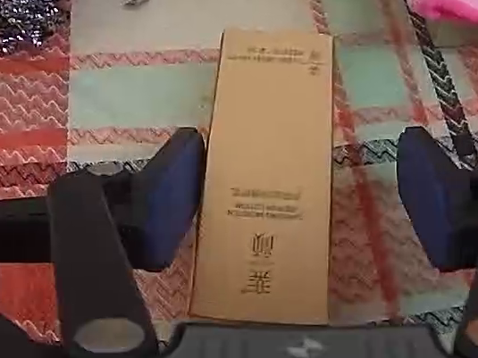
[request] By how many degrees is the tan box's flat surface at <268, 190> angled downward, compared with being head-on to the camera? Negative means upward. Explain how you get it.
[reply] Normal (right, down, forward): [0.00, -0.39, -0.92]
Result: -22
